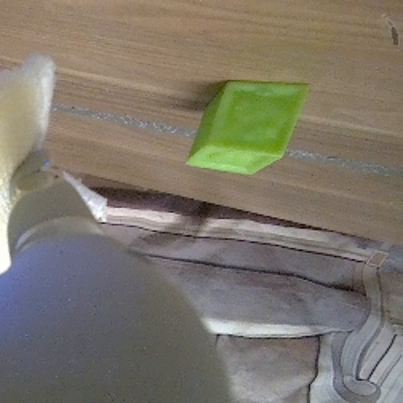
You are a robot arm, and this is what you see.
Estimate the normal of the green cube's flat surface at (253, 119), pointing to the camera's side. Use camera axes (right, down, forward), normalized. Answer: (0.21, -0.13, -0.97)
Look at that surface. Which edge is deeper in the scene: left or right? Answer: right
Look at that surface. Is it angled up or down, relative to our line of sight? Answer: up
